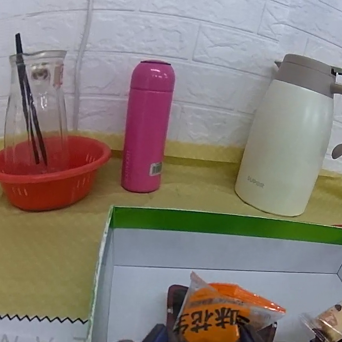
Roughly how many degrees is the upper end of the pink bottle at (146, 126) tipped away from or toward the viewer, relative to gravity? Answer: Away by 4°
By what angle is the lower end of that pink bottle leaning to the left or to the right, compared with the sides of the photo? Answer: Left by 7°
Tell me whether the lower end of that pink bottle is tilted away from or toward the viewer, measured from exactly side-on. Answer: Away
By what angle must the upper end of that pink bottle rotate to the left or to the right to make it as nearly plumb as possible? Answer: Turn it right by 1°
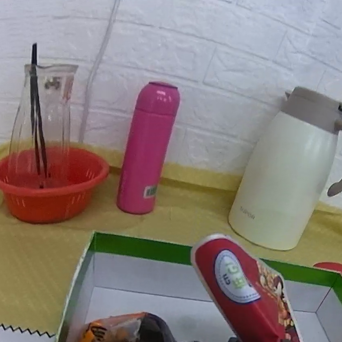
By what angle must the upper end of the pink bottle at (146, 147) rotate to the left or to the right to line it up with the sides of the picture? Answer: Turn it left by 13°
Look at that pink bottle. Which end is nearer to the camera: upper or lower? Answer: Upper
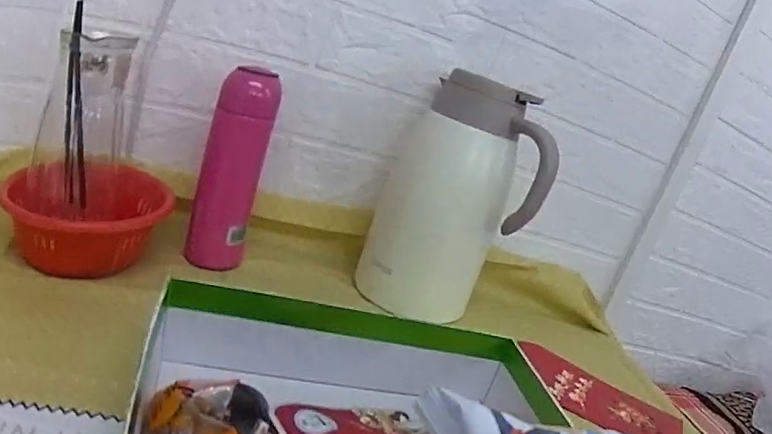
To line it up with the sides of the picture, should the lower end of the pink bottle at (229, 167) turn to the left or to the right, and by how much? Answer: Turn it right by 15°
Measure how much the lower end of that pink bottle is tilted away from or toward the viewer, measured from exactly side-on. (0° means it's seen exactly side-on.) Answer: Away by 13°
